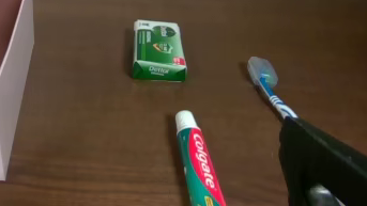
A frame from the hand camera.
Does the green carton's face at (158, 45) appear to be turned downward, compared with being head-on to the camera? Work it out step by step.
Normal (right, down, forward): x=0.18, y=-0.69, z=-0.70
Result: No.
